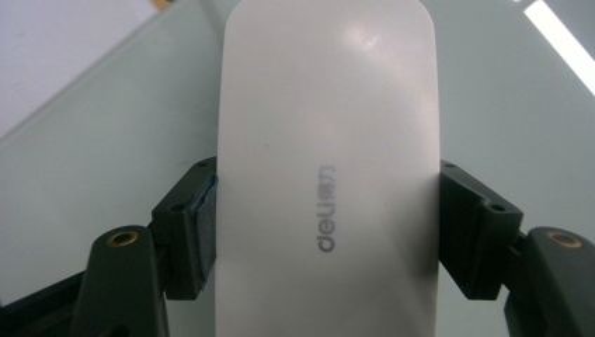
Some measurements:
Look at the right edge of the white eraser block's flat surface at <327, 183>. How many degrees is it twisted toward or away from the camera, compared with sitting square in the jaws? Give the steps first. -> Normal (right, down, forward): x=-0.01, y=-0.08, z=-1.00
Line between the fingertips: x=1.00, y=0.01, z=0.01
Result: 1 degree toward the camera.
